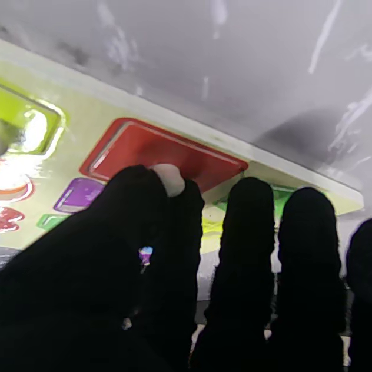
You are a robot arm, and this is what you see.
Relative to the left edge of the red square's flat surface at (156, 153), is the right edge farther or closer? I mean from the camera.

Closer

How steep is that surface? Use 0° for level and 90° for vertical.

3 degrees

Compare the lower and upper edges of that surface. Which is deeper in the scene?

The lower edge

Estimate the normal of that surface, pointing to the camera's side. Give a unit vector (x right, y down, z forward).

[-0.08, 0.89, -0.45]

